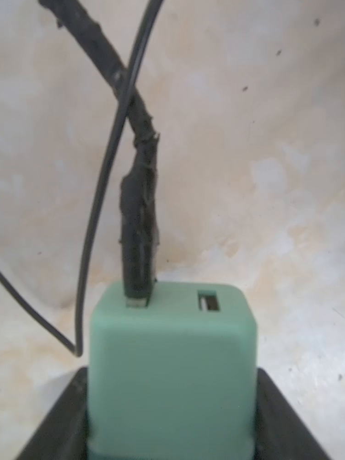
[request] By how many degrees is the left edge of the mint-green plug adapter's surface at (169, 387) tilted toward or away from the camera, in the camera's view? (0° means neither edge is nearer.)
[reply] away from the camera by 1°
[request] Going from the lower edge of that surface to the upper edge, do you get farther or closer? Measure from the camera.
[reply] closer
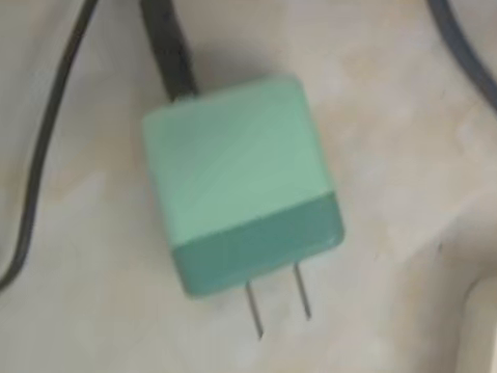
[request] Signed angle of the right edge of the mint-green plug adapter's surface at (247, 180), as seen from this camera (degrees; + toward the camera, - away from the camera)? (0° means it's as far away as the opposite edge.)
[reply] 0
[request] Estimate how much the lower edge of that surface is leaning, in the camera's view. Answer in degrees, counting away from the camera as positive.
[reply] -2
